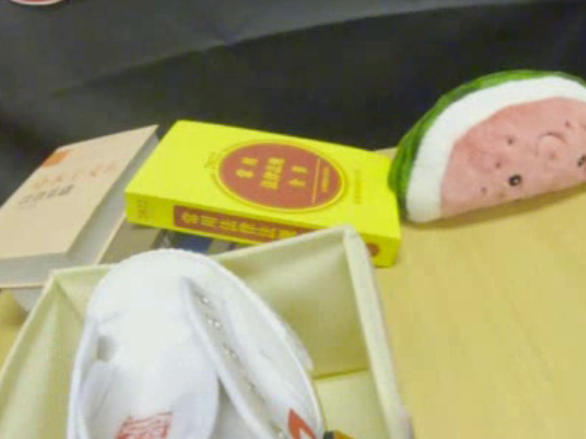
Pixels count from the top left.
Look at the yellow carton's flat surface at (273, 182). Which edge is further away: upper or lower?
upper
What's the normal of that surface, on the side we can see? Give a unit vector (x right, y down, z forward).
x=0.13, y=-0.74, z=-0.66
